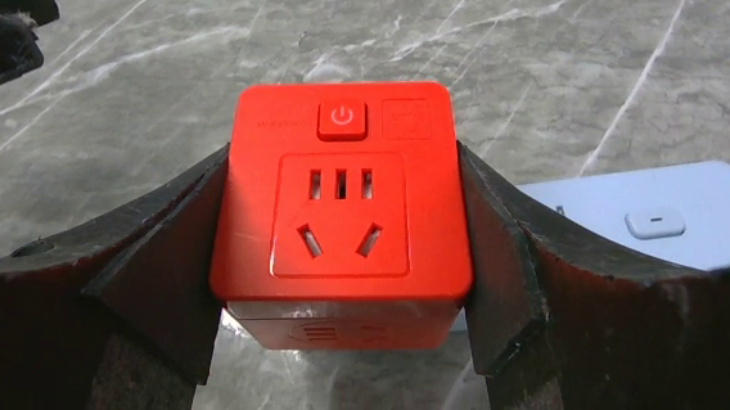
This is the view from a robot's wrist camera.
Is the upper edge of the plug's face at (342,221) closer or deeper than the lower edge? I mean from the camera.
deeper
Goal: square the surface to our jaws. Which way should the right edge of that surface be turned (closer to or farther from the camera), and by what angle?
turn it farther from the camera by 1 degree
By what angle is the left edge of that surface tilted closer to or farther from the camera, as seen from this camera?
farther from the camera by 4 degrees
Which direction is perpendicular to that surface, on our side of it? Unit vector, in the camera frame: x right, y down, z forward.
(-0.02, -0.45, -0.89)
